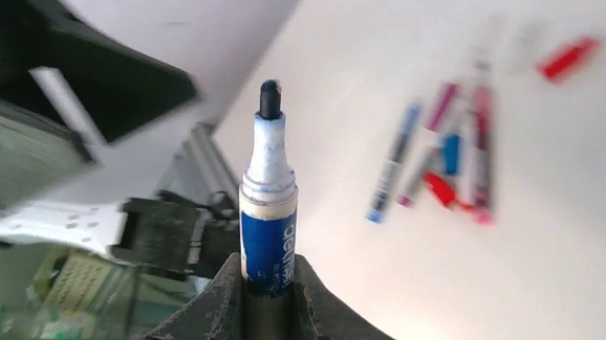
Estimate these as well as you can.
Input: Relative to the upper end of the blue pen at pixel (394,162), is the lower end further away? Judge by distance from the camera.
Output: no
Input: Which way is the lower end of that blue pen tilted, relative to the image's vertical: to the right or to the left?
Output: left
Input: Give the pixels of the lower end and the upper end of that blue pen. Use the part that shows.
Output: (372,221) and (418,100)
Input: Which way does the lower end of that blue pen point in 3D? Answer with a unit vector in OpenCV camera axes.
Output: (-0.36, 0.92, -0.16)
